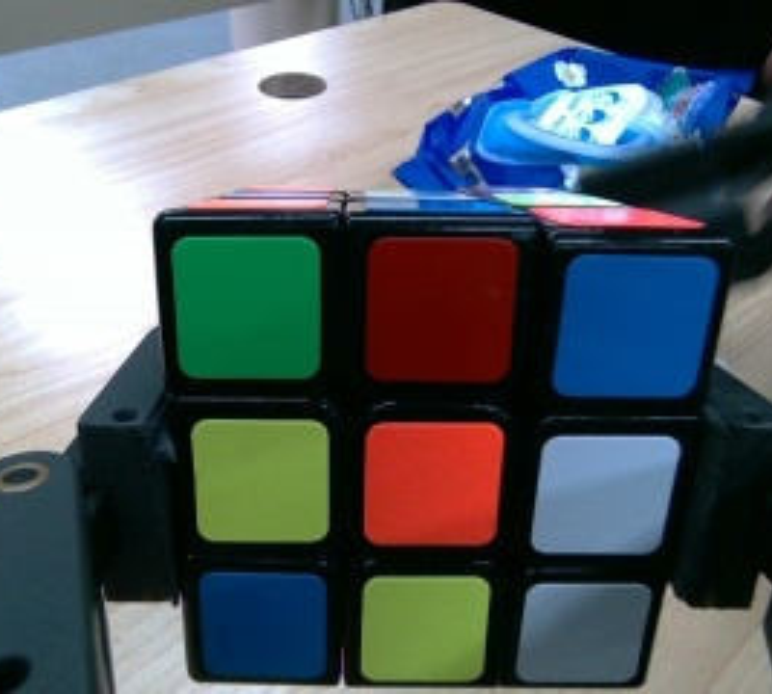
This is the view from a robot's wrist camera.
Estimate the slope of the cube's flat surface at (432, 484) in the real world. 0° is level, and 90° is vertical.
60°
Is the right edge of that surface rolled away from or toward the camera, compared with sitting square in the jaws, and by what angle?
2° toward
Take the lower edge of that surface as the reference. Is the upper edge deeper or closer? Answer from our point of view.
closer
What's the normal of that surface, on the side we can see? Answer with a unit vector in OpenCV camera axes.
(0.04, 0.24, -0.97)
